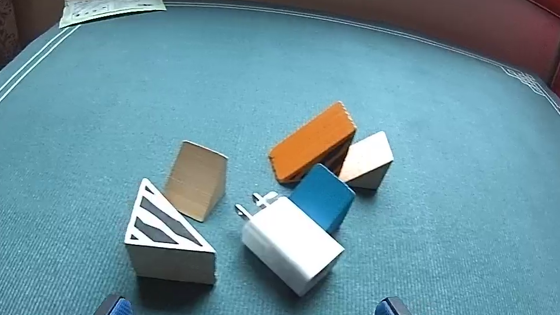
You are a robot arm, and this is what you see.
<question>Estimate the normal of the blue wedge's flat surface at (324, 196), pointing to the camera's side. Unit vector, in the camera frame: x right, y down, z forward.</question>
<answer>x=-0.38, y=-0.27, z=-0.89</answer>
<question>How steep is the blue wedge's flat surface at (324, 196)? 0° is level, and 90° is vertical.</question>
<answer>43°</answer>
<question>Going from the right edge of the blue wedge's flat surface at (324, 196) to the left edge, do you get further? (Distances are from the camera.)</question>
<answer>Yes</answer>
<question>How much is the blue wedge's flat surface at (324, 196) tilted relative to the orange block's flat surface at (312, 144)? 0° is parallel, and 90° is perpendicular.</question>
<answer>20°</answer>
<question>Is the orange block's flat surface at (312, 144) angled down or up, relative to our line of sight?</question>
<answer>Up</answer>
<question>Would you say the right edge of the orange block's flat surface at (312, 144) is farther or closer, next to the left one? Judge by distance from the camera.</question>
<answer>Closer</answer>
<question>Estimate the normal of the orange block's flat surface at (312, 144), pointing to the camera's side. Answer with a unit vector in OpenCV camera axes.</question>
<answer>x=-0.57, y=-0.47, z=-0.67</answer>
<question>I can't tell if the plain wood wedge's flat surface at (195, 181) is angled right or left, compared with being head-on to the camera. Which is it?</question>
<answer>Left</answer>
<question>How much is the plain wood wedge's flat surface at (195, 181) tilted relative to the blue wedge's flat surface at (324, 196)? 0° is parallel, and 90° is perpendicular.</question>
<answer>17°</answer>
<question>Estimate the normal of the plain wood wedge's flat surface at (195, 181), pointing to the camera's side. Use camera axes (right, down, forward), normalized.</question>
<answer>x=-0.16, y=-0.11, z=-0.98</answer>
